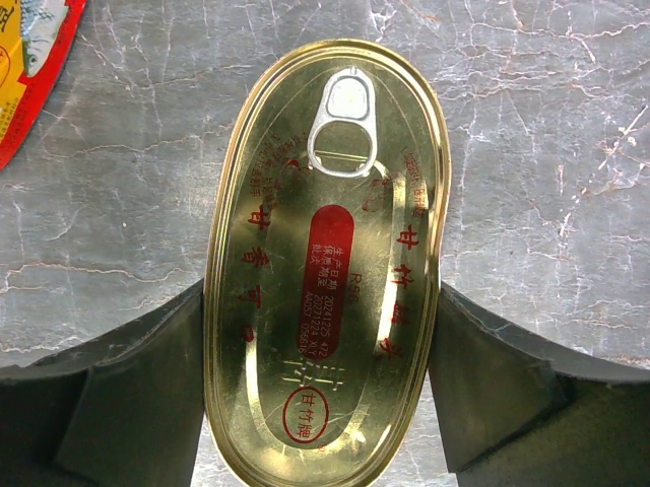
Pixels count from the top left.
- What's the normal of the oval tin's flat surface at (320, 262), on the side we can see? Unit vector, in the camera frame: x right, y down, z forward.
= x=0.00, y=0.05, z=-1.00
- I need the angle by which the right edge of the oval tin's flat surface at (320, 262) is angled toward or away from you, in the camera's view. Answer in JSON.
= {"direction": "toward", "degrees": 1}
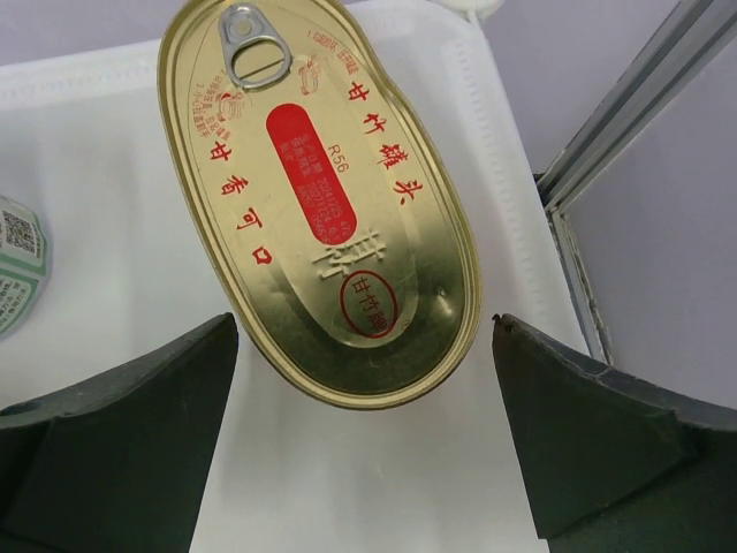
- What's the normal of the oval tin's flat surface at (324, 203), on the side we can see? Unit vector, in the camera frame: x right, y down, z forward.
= x=-0.05, y=-0.23, z=-0.97
